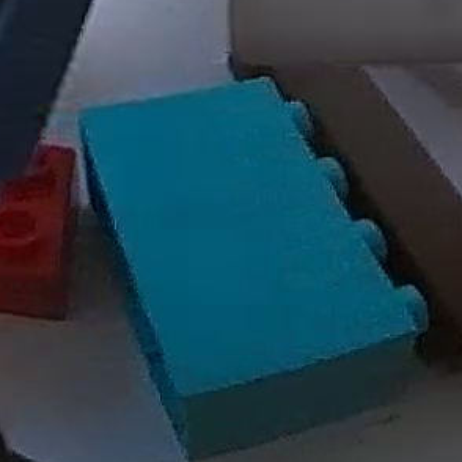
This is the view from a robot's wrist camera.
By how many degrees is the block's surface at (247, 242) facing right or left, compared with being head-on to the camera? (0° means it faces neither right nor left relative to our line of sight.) Right by 3 degrees.
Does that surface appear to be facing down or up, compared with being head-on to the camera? Up.
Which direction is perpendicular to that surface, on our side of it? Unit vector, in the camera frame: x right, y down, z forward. x=0.04, y=-0.53, z=-0.85
